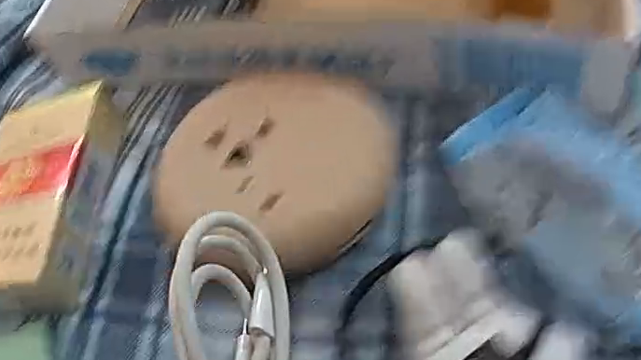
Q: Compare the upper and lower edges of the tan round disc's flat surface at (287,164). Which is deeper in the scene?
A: upper
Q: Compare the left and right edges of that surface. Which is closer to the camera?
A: right
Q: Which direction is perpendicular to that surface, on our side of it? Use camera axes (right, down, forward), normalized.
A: [-0.22, -0.57, -0.79]
